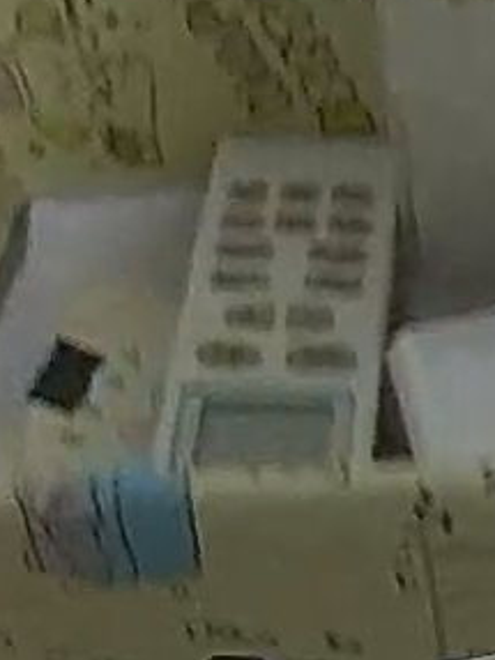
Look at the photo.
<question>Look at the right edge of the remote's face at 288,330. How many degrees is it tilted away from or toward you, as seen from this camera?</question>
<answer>9° toward</answer>
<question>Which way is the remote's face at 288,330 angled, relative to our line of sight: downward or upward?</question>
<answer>up</answer>
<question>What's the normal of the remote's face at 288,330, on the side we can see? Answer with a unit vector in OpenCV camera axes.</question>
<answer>x=-0.15, y=-0.59, z=-0.79</answer>
